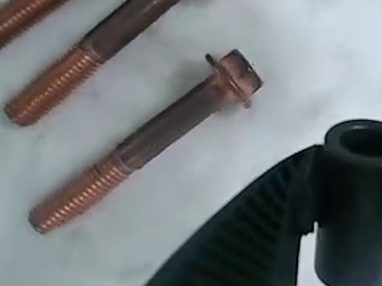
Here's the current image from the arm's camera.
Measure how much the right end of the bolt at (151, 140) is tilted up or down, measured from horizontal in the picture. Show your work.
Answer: Ends: right (251, 66); left (34, 228)
Result: 37° up
